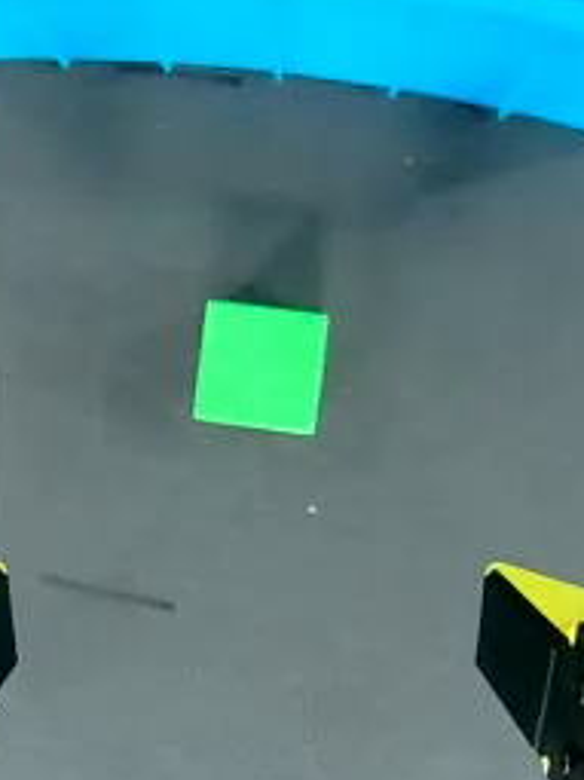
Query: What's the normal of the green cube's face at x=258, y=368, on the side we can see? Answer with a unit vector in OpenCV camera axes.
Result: x=0.02, y=0.06, z=-1.00
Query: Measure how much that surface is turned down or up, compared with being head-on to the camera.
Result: Down by 2 degrees.
